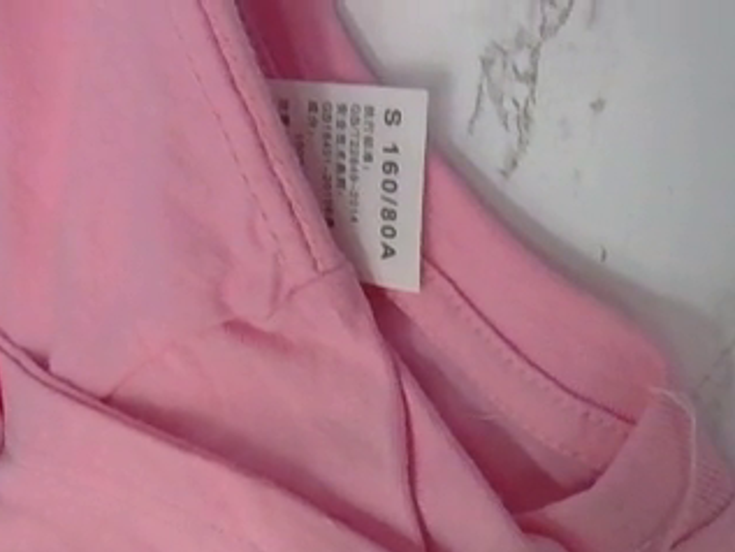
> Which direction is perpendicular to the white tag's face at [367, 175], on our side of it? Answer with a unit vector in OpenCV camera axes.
[-0.51, 0.06, -0.86]
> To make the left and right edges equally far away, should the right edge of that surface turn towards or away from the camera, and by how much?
turn it away from the camera by 30°
